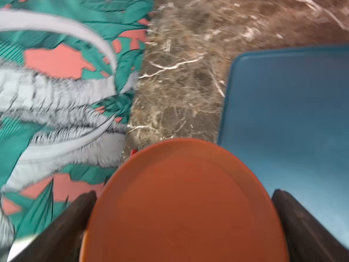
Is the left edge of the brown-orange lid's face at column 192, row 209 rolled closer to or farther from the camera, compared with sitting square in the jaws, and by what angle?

0°

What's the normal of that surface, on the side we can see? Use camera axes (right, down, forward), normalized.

x=-0.03, y=-0.26, z=-0.96

